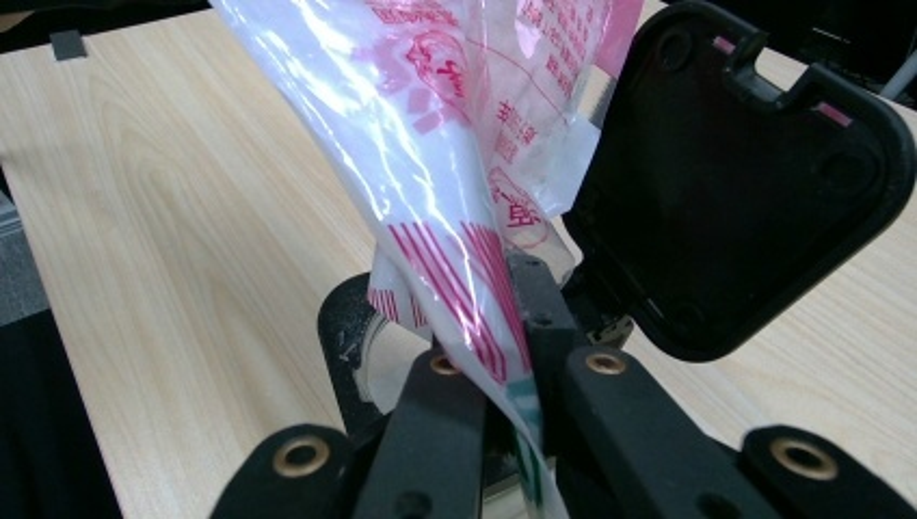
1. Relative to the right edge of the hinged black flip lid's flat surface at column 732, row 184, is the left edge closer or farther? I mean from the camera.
farther
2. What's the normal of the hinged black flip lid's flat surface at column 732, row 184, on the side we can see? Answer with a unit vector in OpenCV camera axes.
[-0.86, 0.19, -0.48]
